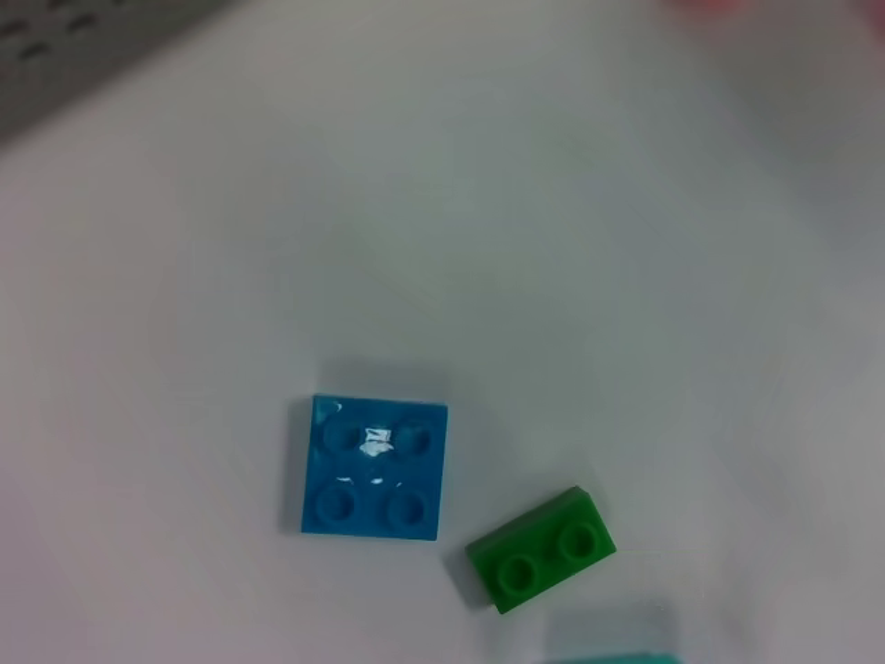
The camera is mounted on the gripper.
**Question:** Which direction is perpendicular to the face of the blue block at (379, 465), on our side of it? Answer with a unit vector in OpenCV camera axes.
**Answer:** (0.08, -0.02, -1.00)

